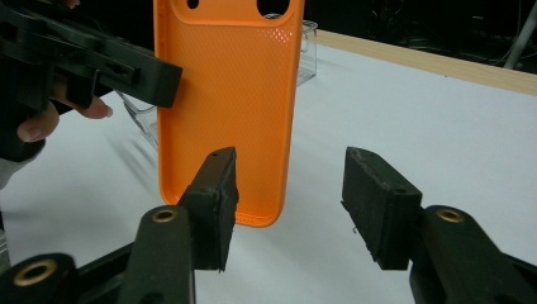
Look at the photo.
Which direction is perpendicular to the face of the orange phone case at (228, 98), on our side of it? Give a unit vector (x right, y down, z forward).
(-0.29, 0.20, -0.94)
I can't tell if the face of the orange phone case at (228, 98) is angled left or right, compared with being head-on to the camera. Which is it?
Left.
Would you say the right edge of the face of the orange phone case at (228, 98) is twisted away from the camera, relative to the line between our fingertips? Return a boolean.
False
